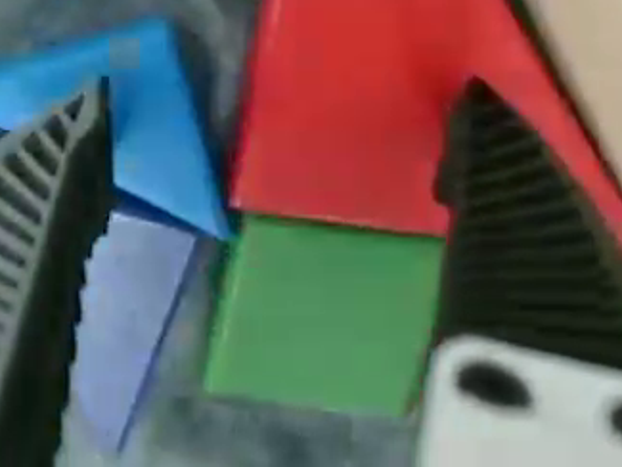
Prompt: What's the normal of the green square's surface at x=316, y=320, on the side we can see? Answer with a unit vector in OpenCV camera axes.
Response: (0.11, 0.53, -0.84)

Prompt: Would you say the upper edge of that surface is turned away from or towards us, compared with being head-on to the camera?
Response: Towards us

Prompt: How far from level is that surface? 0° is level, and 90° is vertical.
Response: 3°

